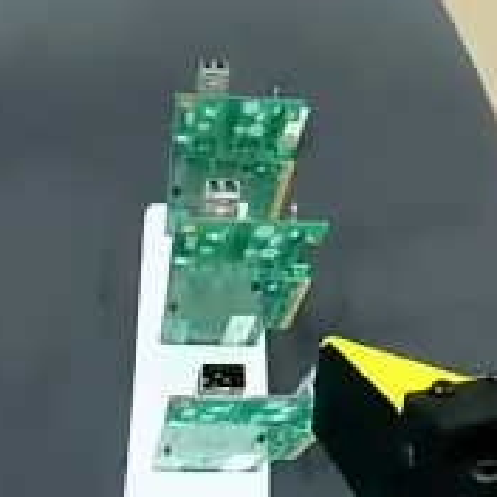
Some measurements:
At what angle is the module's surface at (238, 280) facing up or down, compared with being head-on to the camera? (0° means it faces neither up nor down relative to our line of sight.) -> 58° down
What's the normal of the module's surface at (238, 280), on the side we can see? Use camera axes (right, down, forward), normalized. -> x=0.04, y=0.82, z=-0.57
